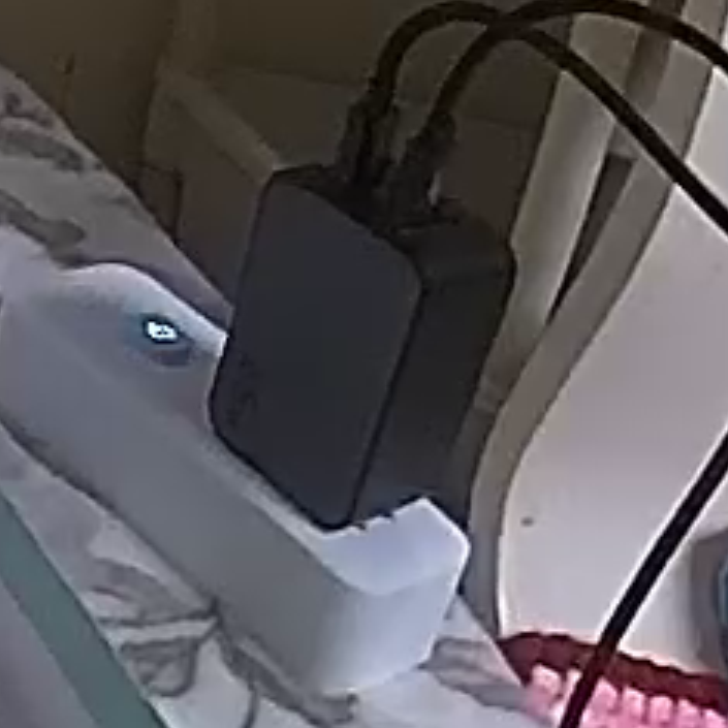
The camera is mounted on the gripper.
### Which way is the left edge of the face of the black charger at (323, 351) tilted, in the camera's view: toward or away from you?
away

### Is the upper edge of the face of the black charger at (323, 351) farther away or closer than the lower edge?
closer

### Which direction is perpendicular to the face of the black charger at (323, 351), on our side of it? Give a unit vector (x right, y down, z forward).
x=-0.56, y=0.21, z=-0.80

